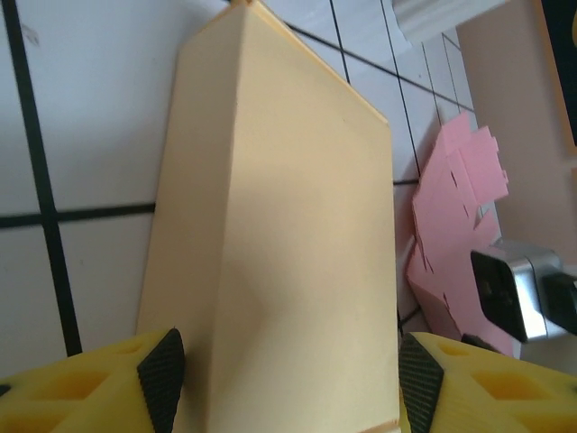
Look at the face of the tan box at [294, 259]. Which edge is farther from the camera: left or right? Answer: Right.
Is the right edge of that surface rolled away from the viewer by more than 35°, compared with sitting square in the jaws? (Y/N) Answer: Y
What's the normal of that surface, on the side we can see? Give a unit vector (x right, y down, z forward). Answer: [0.73, -0.13, -0.67]
